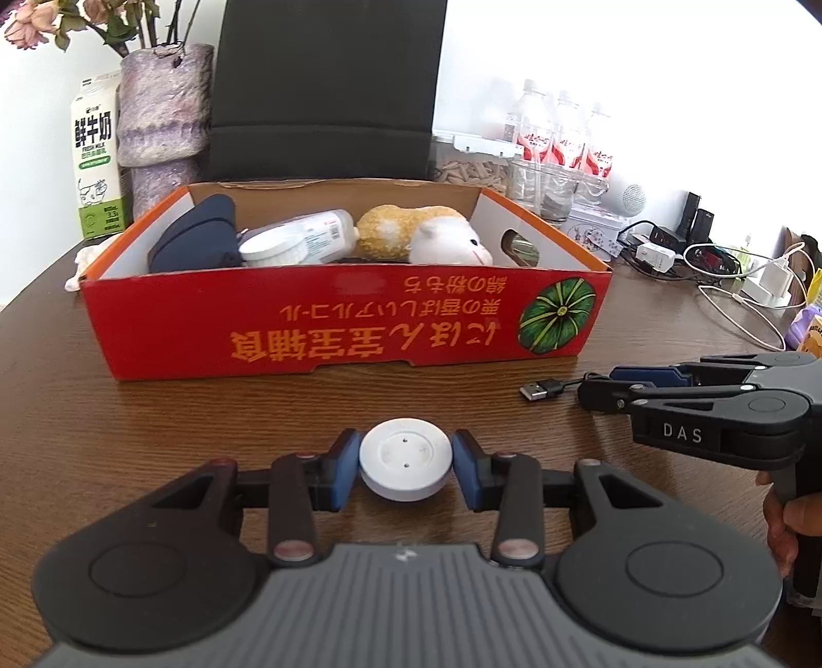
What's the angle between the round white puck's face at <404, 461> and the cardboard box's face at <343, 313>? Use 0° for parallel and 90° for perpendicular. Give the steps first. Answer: Normal (right, down, forward): [-0.01, -0.71, -0.70]
Other normal: [0.23, 0.61, -0.76]
Result: 84 degrees
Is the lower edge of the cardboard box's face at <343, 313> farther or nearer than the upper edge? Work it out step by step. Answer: Normal (right, down, forward): [0.23, 0.61, -0.76]
Result: Farther
